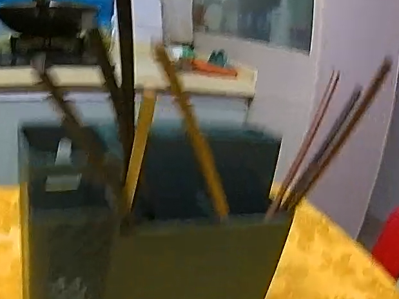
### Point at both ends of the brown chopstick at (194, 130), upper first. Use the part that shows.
(156, 43) and (225, 219)

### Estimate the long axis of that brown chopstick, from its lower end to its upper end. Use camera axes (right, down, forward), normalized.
(-0.24, -0.66, -0.71)

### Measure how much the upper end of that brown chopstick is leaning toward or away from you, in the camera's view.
45 degrees toward

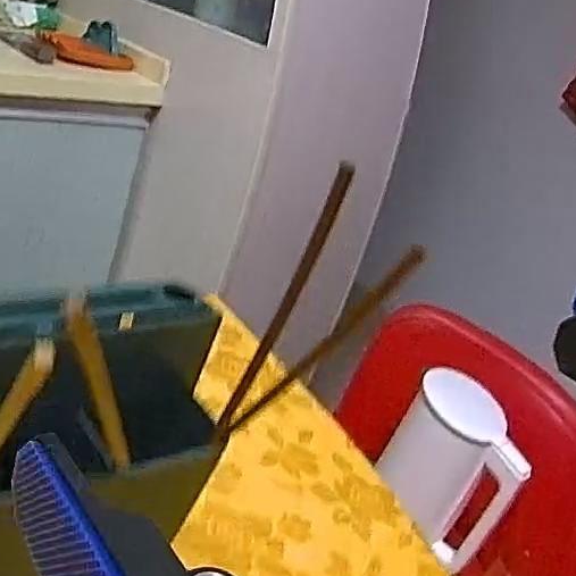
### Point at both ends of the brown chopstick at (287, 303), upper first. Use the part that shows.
(349, 163) and (212, 437)

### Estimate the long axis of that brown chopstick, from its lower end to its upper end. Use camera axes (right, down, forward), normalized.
(0.44, -0.83, -0.34)

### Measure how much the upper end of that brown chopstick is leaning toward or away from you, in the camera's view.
22 degrees toward

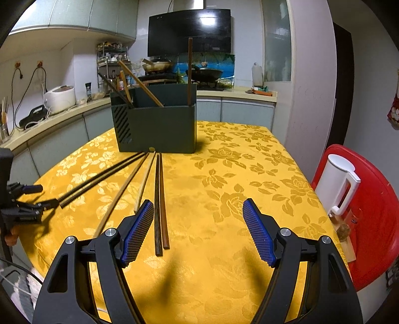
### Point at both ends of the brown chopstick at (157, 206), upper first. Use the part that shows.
(158, 155) and (159, 256)

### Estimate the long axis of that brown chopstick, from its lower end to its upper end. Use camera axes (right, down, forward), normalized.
(-0.22, -0.47, 0.86)

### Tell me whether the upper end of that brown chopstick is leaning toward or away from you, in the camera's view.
Away

